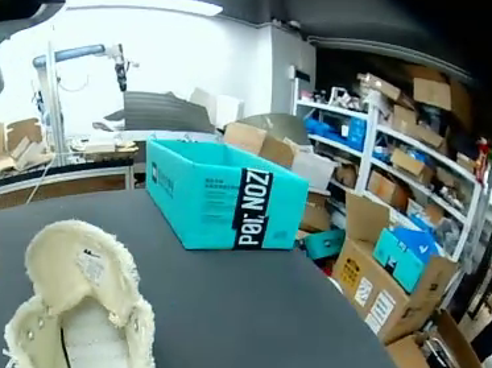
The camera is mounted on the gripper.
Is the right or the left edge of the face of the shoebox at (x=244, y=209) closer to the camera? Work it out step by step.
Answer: Normal (right, down, forward): (0.46, 0.29, -0.84)
Result: Left
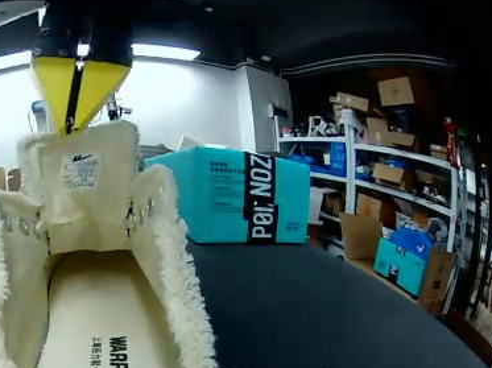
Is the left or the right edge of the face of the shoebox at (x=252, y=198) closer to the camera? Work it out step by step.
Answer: Normal (right, down, forward): (0.53, 0.06, -0.85)
Result: Left
